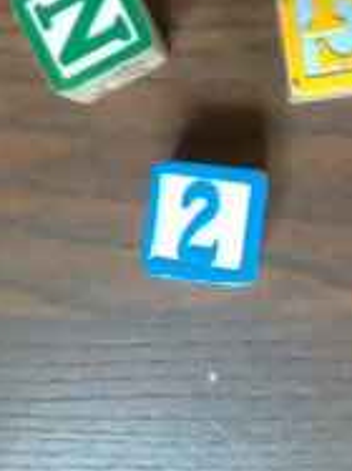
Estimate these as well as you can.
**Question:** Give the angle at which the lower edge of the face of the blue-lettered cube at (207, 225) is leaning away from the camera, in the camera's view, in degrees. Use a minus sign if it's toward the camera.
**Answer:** 4

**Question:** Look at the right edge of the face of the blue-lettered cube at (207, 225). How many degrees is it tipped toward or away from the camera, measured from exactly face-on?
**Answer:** Toward by 5°

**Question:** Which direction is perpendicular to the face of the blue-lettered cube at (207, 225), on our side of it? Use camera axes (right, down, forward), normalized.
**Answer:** (-0.12, 0.07, -0.99)

